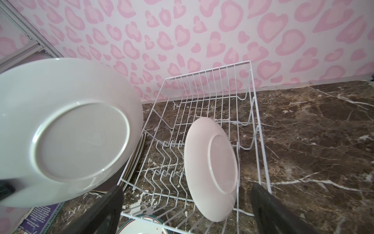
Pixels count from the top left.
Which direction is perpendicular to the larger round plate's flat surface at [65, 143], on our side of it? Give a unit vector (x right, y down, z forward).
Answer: [0.73, 0.34, -0.59]
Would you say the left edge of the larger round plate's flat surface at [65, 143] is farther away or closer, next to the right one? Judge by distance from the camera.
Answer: closer
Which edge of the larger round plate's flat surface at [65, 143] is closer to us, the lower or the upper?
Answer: the upper edge
